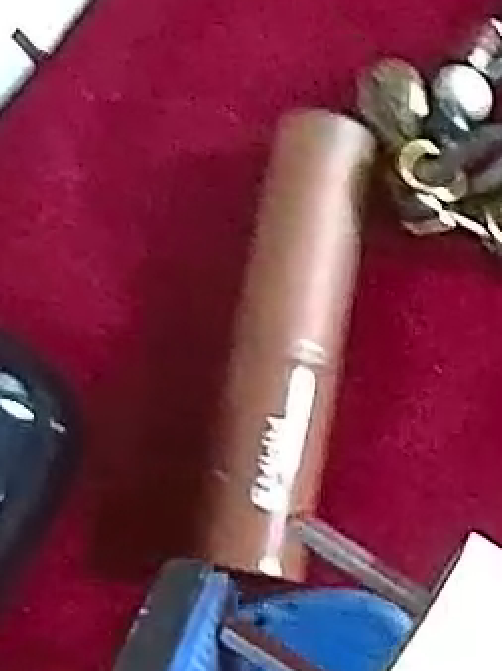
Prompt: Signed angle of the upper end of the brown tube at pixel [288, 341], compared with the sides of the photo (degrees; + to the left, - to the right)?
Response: -9

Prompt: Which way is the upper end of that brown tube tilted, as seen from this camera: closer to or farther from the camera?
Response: farther

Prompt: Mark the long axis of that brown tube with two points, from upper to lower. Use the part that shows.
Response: [328, 111] and [252, 572]

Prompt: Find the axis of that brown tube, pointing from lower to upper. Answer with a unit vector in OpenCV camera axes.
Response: x=0.17, y=-0.96, z=0.23

